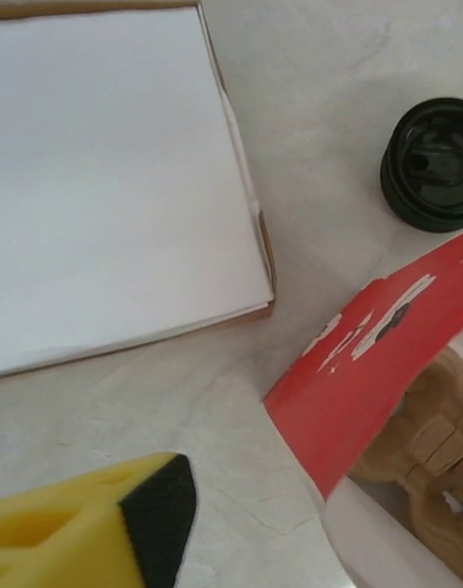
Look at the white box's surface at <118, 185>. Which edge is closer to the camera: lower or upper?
Lower
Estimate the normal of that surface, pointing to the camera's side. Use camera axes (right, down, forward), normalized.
[-0.03, -0.15, -0.99]
